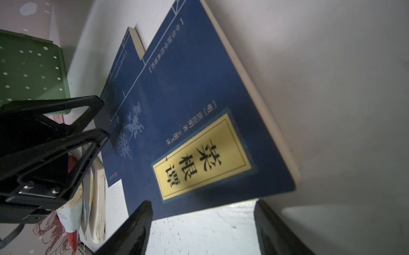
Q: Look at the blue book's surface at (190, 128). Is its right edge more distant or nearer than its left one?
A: nearer
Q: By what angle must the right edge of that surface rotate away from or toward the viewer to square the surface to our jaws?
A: turn it away from the viewer by 39°
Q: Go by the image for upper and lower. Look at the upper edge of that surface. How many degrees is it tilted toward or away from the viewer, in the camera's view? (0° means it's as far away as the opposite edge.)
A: toward by 7°
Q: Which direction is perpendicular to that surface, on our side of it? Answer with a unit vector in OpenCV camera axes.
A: x=-0.63, y=0.07, z=-0.77
